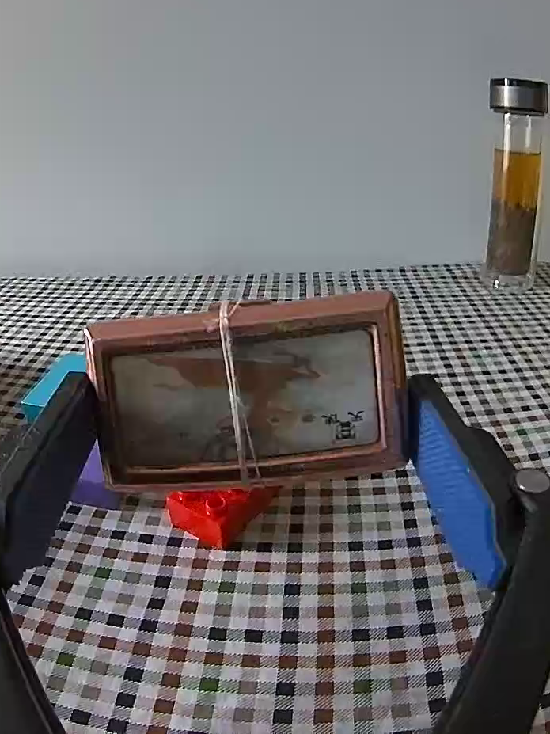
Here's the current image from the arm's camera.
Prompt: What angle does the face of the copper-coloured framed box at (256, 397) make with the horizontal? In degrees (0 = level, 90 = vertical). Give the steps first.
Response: Normal (right, down, forward): [-0.02, 0.16, -0.99]
Up: [-0.01, -0.86, -0.52]
Result: 68 deg

